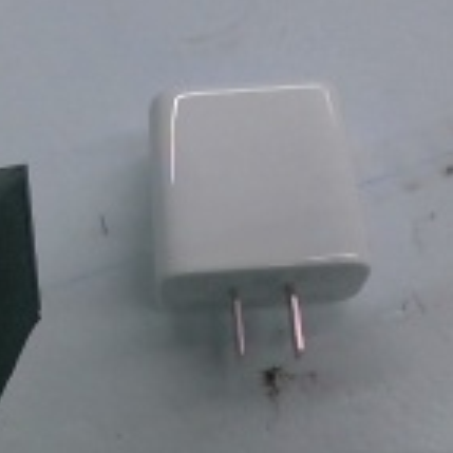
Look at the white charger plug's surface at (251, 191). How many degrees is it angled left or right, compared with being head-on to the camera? 3° right
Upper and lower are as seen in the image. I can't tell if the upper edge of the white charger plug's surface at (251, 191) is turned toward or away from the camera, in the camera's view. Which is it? Away from the camera
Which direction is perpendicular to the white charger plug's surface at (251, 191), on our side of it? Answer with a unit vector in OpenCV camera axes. [0.01, -0.42, -0.91]
